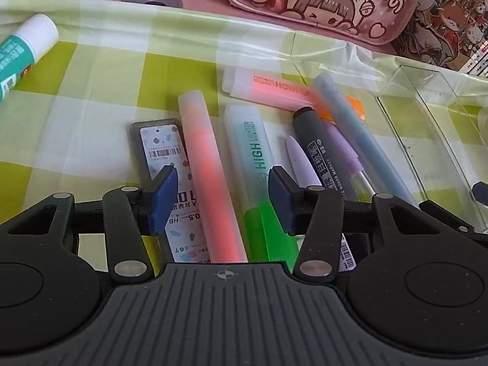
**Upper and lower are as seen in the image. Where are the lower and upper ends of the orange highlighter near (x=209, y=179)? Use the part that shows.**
(x=230, y=266) and (x=189, y=91)

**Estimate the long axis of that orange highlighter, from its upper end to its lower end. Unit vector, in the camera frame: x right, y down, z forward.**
(0.26, 0.87, -0.42)

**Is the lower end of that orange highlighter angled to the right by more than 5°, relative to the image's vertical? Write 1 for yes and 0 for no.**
1

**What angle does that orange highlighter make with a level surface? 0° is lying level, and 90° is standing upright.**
3°

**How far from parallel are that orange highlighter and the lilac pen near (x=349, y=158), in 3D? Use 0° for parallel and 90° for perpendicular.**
19°

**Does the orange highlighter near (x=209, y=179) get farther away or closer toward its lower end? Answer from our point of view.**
closer

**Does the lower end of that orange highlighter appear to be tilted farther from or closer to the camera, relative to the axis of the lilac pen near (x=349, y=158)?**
closer to the camera

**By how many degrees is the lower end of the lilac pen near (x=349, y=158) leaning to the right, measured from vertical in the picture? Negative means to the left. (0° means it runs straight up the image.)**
29

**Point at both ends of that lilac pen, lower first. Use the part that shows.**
(x=370, y=198) and (x=327, y=119)

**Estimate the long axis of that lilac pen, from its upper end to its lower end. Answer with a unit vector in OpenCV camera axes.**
(0.43, 0.89, -0.13)

